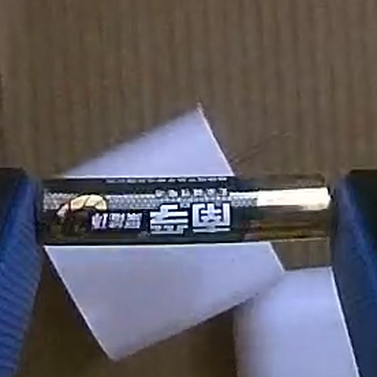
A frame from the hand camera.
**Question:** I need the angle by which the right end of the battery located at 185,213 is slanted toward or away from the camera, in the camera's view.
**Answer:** 1 degree toward

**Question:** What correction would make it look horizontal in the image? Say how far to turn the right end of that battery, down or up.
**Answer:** 0 degrees

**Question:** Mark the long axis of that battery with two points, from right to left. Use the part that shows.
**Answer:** 332,209 and 37,211

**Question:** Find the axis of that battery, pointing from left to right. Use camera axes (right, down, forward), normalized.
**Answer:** x=1.00, y=-0.01, z=-0.01

